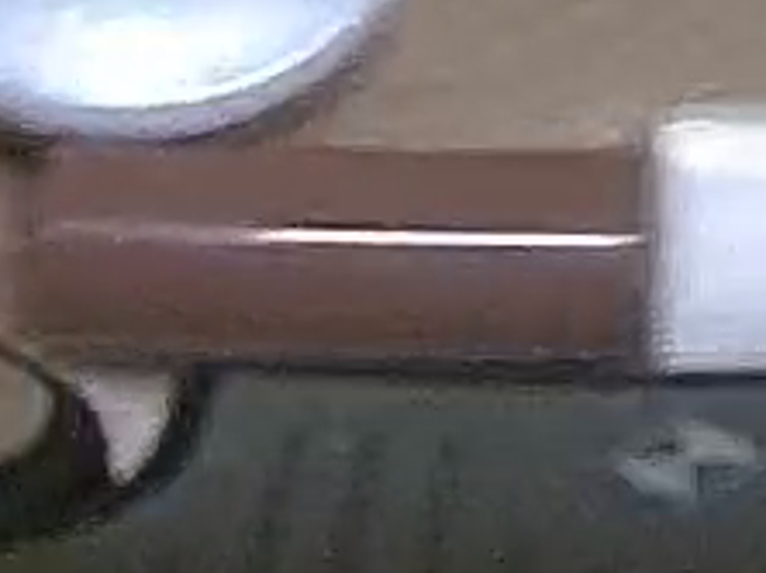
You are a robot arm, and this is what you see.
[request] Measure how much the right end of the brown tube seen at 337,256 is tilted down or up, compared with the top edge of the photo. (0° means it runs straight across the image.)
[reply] 0°
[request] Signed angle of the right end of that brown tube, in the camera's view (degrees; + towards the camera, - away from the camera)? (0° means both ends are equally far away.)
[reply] 10
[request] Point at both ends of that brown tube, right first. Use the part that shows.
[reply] 652,252 and 21,248
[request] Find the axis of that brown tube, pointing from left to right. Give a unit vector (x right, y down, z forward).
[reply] x=0.99, y=-0.01, z=-0.15
